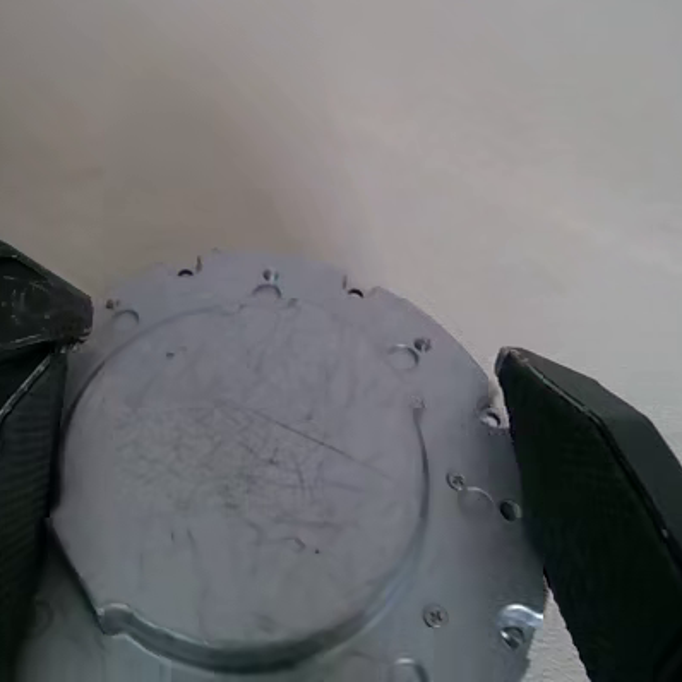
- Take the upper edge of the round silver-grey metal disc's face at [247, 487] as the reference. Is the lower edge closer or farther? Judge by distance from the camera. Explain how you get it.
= Normal (right, down, forward): x=0.15, y=-0.58, z=-0.80
Result: closer
